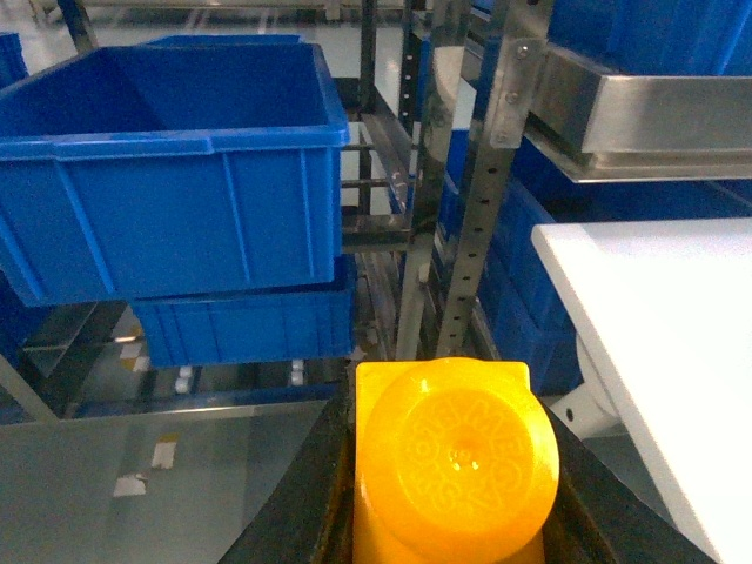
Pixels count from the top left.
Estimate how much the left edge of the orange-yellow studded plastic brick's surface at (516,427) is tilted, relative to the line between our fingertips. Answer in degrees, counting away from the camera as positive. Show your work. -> Normal (right, down, forward): [-0.06, -0.34, -0.94]
Line between the fingertips: [1.00, -0.03, -0.03]
Result: 1
